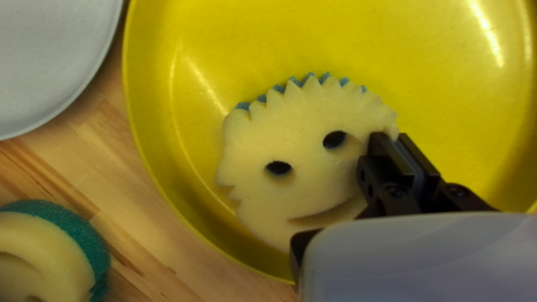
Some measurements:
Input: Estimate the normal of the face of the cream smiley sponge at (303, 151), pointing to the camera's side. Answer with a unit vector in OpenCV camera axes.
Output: x=-0.10, y=0.36, z=-0.93
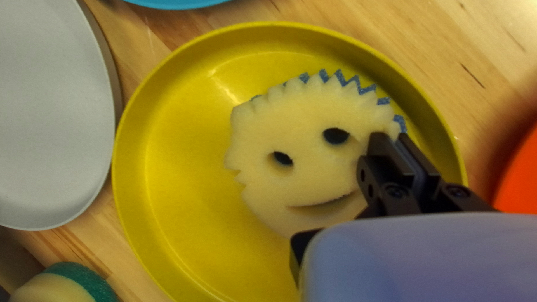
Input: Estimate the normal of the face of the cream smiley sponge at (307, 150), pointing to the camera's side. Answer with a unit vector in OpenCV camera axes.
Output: x=-0.23, y=0.42, z=-0.88
